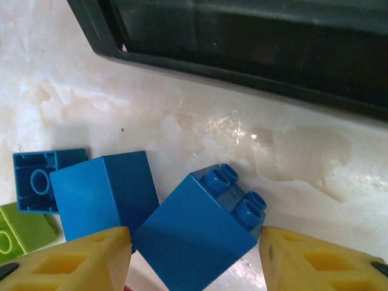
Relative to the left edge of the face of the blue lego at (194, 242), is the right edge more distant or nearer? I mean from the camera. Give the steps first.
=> Normal (right, down, forward): (-0.33, 0.06, -0.94)
Result: nearer
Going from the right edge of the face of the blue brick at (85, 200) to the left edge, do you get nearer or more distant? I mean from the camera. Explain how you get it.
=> Normal (right, down, forward): (-0.35, 0.05, -0.94)
Result: more distant
